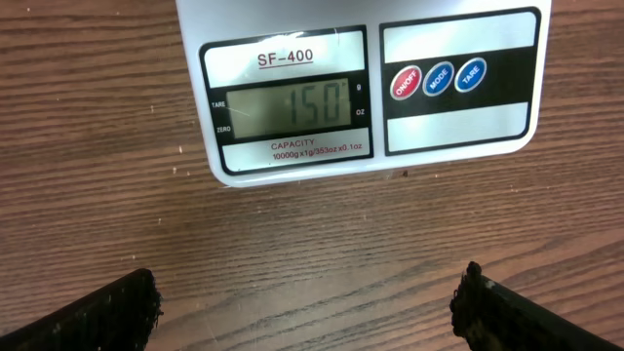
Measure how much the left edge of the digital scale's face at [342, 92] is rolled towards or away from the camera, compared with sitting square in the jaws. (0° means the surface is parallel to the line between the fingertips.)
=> 4 degrees towards
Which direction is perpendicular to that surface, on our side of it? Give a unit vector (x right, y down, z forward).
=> [0.06, 0.30, -0.95]
